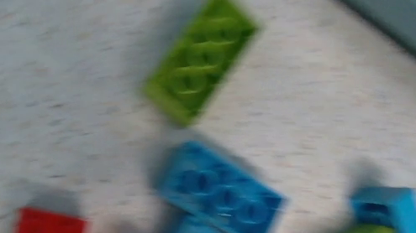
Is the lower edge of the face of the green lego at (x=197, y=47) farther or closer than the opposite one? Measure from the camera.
closer
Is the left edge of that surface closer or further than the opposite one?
closer
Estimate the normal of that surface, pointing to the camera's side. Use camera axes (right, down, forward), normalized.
x=0.46, y=-0.14, z=-0.88
